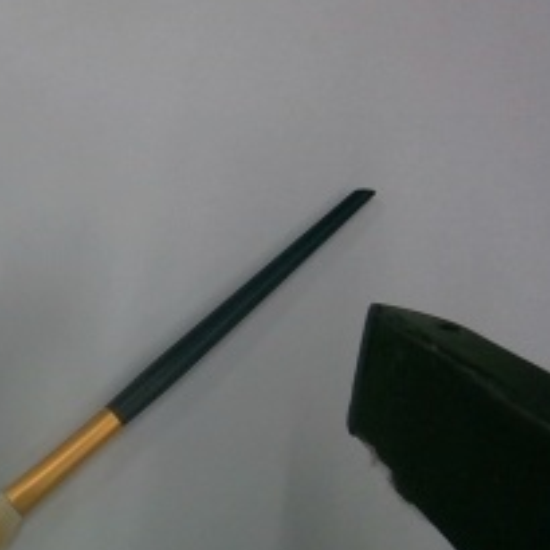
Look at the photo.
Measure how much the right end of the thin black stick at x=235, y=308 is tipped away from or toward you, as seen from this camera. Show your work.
Ends: right x=370, y=188; left x=115, y=415
Axis, left to right (right, down, forward): x=0.62, y=-0.60, z=0.51
Result: 28 degrees away from me
